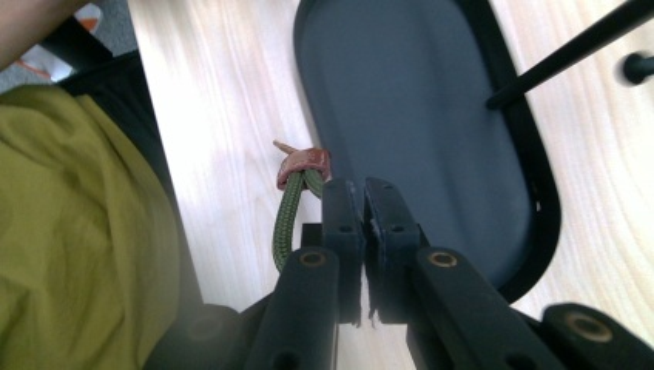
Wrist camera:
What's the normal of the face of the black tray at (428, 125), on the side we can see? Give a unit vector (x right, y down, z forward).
x=-0.07, y=-0.01, z=-1.00
